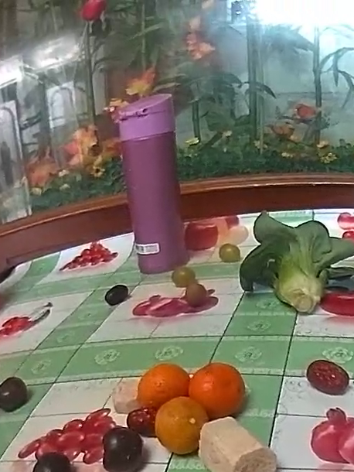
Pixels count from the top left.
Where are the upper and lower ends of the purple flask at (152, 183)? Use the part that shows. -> (143, 97) and (165, 271)
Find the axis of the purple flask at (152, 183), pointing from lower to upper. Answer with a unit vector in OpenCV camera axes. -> (-0.16, -0.96, -0.24)
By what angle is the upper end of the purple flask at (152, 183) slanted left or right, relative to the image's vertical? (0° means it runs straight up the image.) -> 7 deg left
